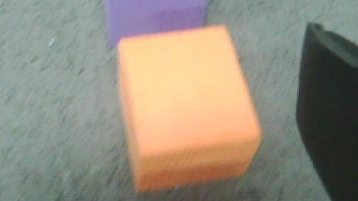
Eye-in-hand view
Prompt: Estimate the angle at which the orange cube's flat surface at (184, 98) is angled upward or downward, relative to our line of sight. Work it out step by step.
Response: Normal (right, down, forward): (0.07, -0.41, -0.91)
Result: 24 degrees upward

